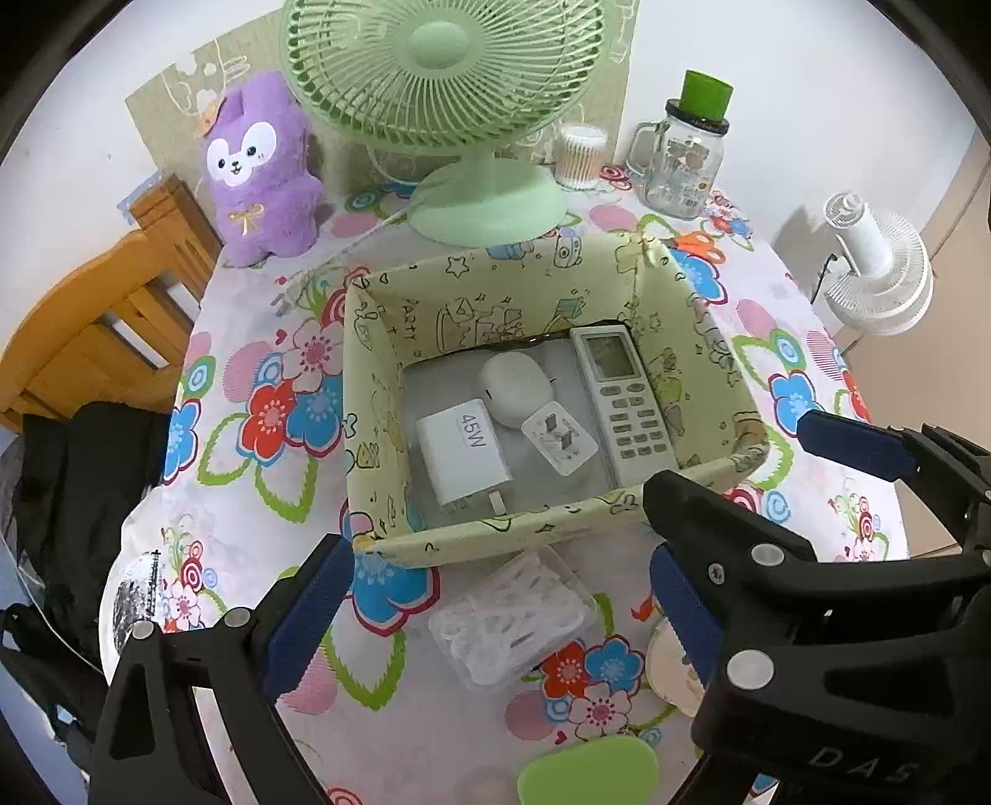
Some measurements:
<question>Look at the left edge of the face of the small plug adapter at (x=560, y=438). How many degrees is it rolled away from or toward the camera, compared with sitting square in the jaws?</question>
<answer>Away from the camera by 10°</answer>
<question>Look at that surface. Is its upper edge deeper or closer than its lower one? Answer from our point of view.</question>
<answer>Deeper</answer>
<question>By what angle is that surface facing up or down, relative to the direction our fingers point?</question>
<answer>Up by 36°</answer>
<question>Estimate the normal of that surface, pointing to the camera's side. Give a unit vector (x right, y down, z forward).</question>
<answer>[-0.16, -0.43, -0.89]</answer>
